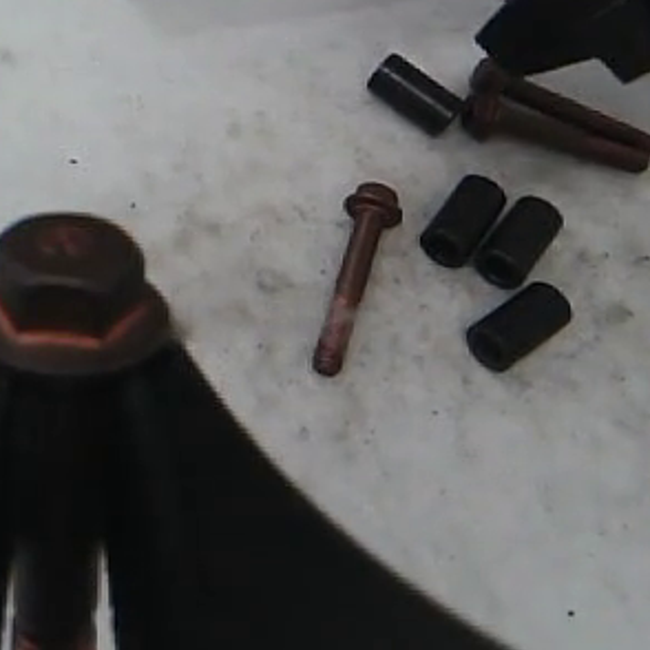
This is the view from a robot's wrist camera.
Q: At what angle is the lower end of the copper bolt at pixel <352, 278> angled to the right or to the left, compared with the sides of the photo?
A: To the left by 17 degrees
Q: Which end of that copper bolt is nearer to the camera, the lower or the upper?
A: The lower end
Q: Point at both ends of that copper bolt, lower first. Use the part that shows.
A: <323, 375> and <381, 184>
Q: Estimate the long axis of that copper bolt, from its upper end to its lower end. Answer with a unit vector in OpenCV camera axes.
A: x=-0.29, y=0.86, z=-0.42
